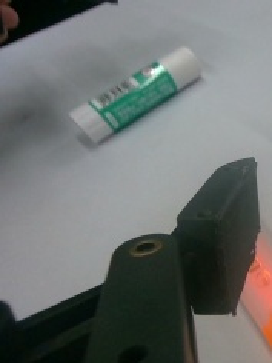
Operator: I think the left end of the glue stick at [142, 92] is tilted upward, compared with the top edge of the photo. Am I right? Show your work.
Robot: Ends: left [83, 131]; right [195, 57]
Result: Nope
